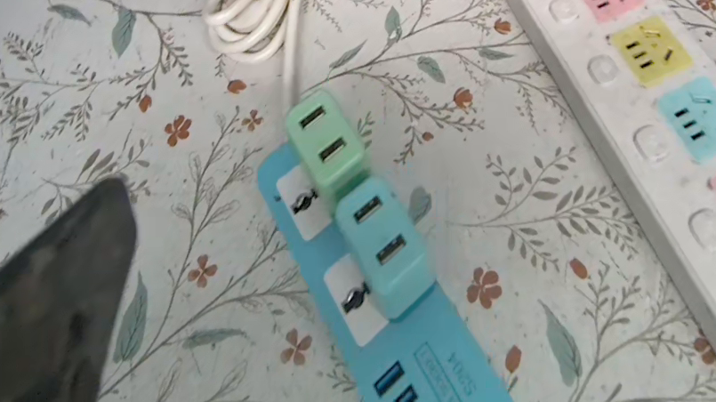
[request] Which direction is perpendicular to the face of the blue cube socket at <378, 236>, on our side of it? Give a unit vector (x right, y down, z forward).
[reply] (-0.17, -0.33, -0.93)
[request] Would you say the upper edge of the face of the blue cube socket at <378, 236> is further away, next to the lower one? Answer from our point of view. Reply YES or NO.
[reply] YES
